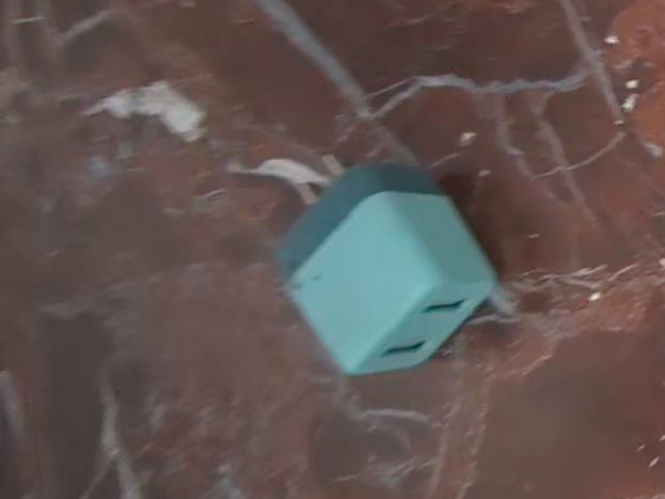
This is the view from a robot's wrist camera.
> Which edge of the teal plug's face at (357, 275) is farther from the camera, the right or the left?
Left
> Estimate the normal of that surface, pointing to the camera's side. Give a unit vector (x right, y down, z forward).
[-0.77, 0.00, -0.64]
